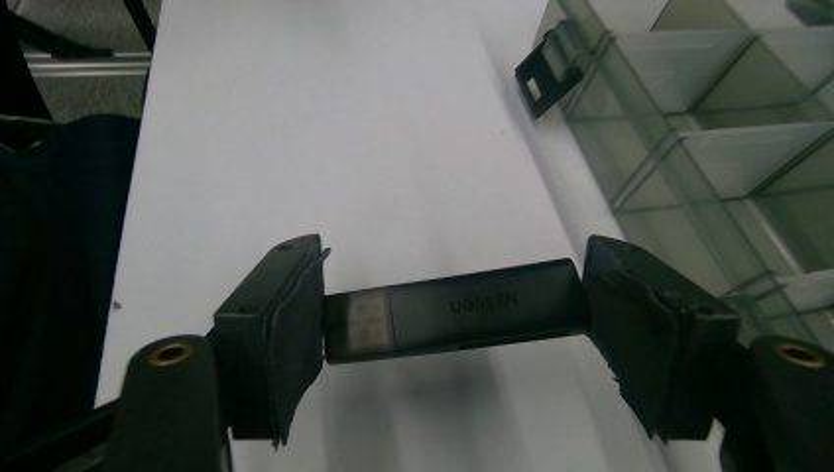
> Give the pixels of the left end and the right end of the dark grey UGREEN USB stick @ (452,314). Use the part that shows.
(323,330) and (584,298)
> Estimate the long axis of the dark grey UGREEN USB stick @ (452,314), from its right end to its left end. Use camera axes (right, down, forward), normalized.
(-0.99, 0.12, 0.00)
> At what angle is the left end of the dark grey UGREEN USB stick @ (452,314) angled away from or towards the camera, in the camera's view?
Towards the camera by 4°
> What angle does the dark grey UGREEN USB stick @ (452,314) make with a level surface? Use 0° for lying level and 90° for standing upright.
10°
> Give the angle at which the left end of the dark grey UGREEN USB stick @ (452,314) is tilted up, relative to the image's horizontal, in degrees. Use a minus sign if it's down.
-7
